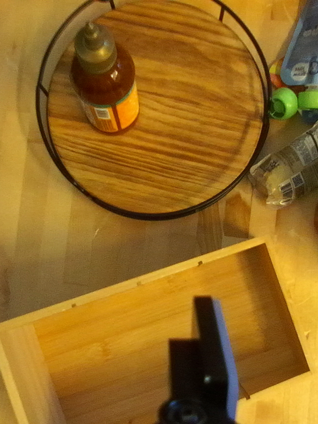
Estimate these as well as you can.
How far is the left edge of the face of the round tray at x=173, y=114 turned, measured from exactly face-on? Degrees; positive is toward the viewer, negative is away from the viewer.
0

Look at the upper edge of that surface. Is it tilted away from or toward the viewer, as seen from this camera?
Away

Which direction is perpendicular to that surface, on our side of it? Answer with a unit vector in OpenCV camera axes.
[-0.02, -0.14, -0.99]

